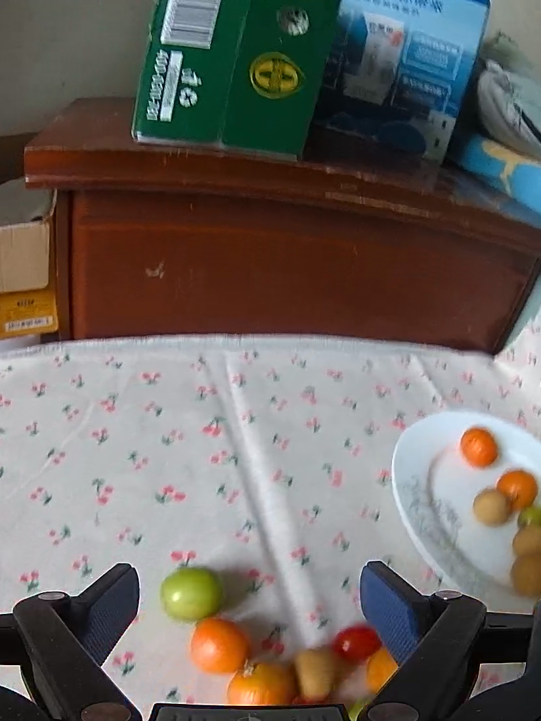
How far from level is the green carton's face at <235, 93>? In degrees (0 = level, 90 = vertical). 88 deg
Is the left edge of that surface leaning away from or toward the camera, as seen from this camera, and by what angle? toward by 7 deg
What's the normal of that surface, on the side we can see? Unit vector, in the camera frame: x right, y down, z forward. [0.18, 0.57, -0.80]
